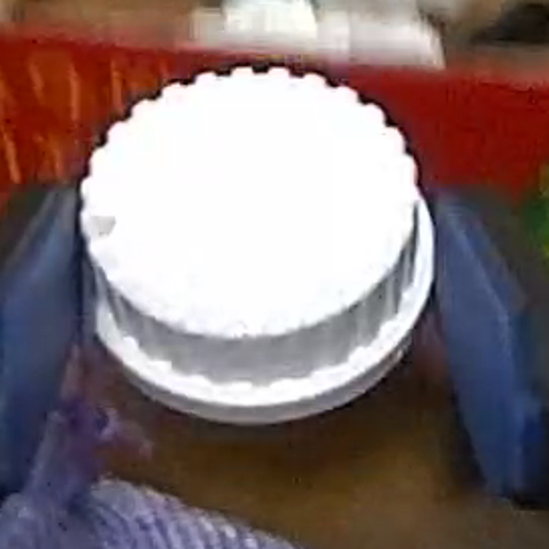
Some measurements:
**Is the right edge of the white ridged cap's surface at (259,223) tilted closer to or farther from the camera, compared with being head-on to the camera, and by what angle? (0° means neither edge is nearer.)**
4° closer

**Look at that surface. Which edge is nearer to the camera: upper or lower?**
lower

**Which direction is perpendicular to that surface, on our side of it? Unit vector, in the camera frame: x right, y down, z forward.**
(-0.05, -0.57, -0.82)

